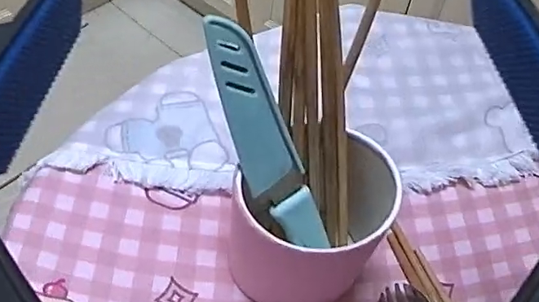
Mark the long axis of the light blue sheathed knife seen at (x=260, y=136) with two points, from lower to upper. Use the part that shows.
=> (x=309, y=254) and (x=215, y=13)
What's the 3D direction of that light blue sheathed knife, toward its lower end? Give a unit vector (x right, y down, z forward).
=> x=0.29, y=0.80, z=0.53
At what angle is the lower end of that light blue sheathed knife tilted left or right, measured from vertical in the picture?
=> 21° right
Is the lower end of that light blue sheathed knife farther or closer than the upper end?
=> farther
